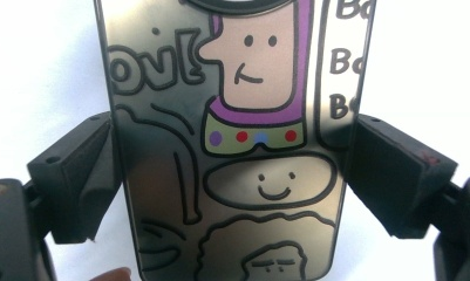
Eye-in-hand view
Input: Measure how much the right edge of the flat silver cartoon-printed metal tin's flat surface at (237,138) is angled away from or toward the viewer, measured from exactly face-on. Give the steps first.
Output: Normal (right, down, forward): (0.12, 0.30, -0.95)
Result: Away by 8°.
